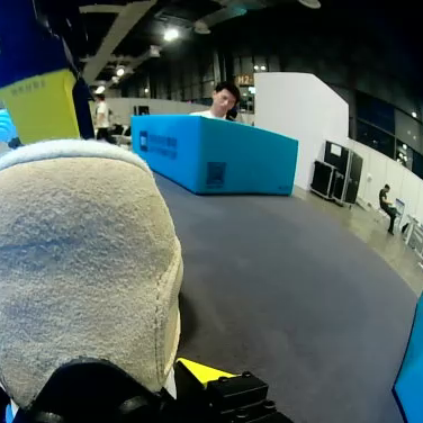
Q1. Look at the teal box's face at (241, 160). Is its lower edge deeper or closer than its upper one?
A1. deeper

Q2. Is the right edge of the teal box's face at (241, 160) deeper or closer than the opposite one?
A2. deeper

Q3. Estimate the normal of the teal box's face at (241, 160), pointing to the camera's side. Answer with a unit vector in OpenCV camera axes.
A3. (0.56, 0.37, -0.74)

